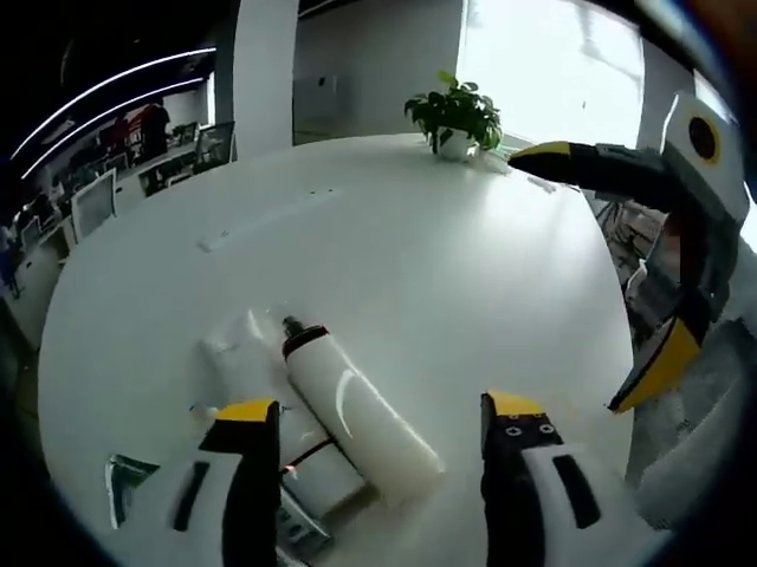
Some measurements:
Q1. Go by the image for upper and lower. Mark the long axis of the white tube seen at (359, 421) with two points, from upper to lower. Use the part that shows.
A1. (301, 345) and (425, 490)

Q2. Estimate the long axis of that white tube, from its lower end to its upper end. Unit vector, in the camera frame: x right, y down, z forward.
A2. [-0.64, -0.56, 0.53]

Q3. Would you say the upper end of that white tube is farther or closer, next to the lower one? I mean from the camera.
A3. Farther.

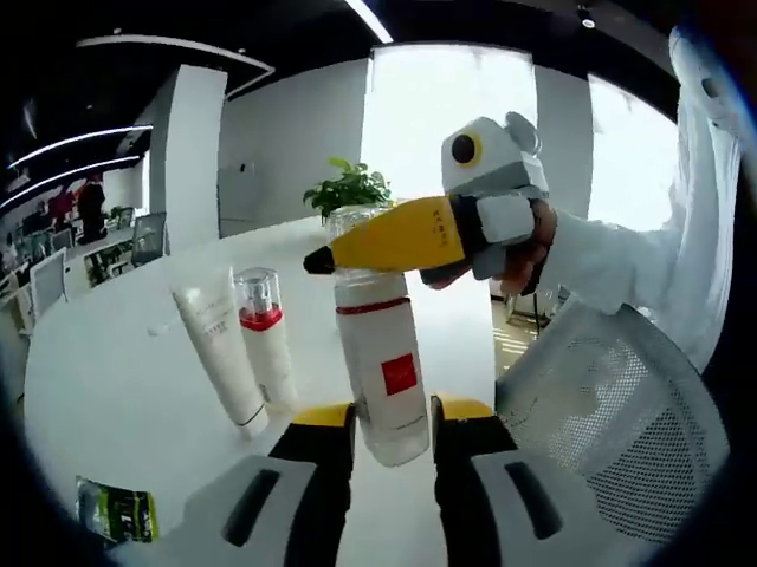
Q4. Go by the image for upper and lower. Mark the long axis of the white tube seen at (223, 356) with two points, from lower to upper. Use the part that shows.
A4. (258, 433) and (201, 275)

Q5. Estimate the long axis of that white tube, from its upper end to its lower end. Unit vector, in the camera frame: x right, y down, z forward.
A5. [-0.01, 0.94, 0.35]

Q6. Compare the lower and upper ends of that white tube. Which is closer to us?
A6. The upper end.

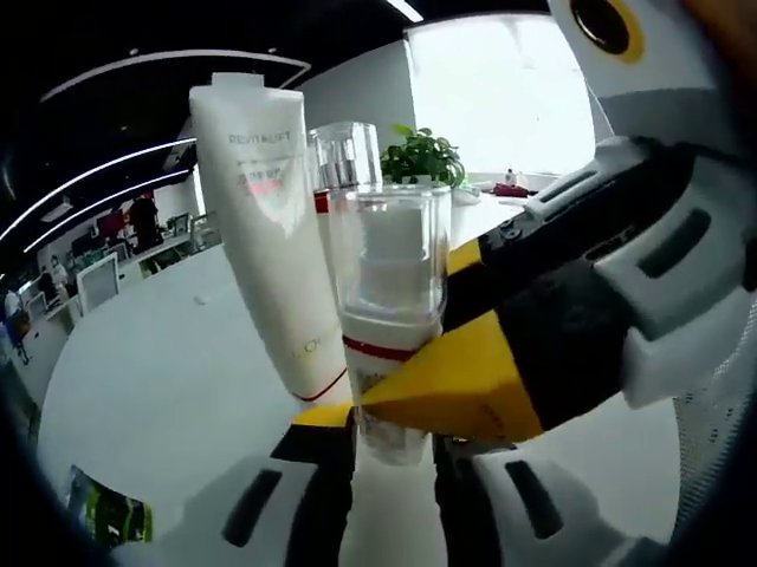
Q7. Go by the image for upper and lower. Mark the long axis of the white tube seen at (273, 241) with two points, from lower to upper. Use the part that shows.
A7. (327, 407) and (252, 71)

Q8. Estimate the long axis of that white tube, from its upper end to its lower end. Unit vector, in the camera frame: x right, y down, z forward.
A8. [0.15, 0.93, 0.34]

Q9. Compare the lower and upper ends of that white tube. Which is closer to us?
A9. The upper end.

